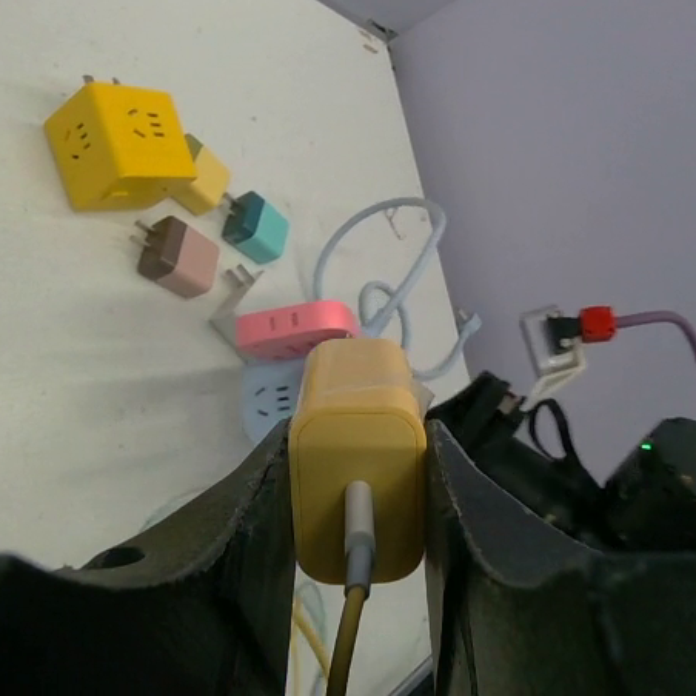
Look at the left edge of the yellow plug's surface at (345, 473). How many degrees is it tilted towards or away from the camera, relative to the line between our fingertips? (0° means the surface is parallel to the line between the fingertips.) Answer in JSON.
{"direction": "towards", "degrees": 2}
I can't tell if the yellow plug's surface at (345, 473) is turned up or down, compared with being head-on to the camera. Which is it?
down
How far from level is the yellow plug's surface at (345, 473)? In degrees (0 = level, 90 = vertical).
59°
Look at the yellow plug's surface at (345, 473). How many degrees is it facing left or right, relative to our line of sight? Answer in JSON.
{"direction": "left", "degrees": 2}
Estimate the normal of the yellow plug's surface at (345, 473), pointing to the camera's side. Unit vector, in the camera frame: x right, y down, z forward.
(-0.03, 0.25, -0.97)
